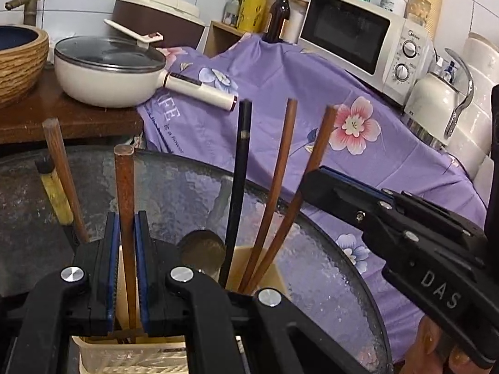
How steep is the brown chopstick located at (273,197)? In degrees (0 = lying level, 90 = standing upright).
64 deg
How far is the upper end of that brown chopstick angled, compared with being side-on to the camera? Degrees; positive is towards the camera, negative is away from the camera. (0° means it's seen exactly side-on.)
13
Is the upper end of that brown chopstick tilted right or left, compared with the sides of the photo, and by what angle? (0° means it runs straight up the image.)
15 deg right
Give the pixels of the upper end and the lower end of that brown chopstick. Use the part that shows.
(292,99) and (241,292)
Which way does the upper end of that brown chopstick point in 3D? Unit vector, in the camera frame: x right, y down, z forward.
[0.23, -0.96, -0.19]
